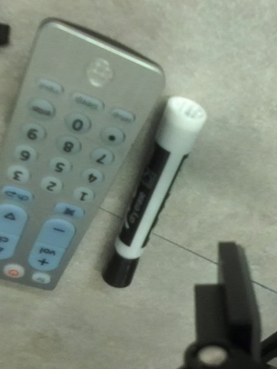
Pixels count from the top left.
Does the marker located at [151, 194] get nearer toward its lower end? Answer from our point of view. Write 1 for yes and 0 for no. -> 0
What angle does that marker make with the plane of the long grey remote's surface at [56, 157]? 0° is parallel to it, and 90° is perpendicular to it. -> 2°
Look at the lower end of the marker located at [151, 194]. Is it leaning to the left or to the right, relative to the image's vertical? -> left
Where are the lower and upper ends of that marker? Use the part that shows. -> [113, 286] and [191, 99]
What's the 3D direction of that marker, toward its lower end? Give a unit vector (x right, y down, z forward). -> (-0.29, 0.73, 0.62)
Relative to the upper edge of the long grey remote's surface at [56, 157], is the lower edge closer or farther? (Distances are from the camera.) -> farther
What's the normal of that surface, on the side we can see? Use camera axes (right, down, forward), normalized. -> (-0.04, 0.67, -0.74)
